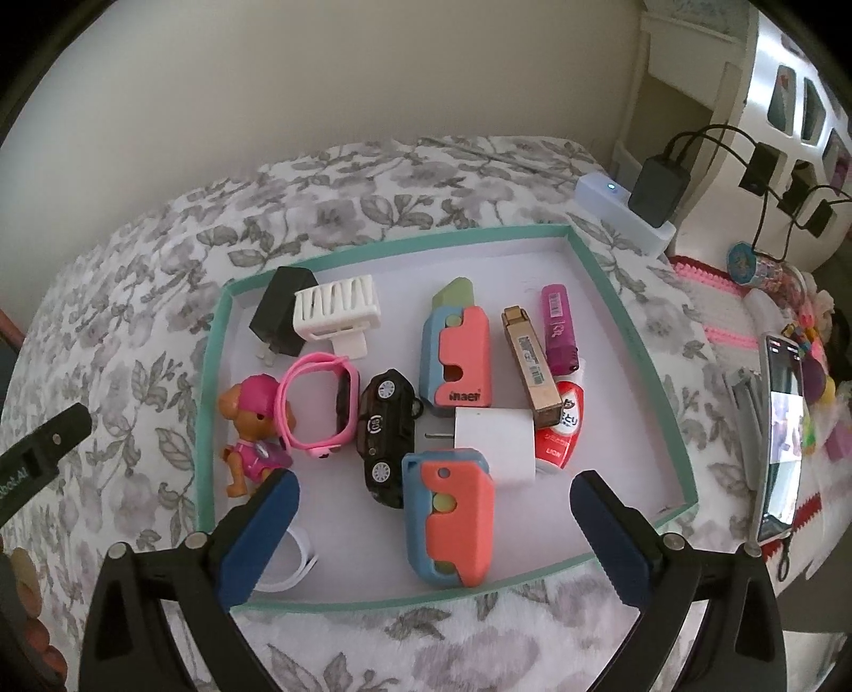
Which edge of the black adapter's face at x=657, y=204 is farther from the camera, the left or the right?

the left edge

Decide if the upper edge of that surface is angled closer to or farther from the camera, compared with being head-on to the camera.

closer

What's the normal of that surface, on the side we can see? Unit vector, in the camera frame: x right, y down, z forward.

x=-0.75, y=0.61, z=-0.28

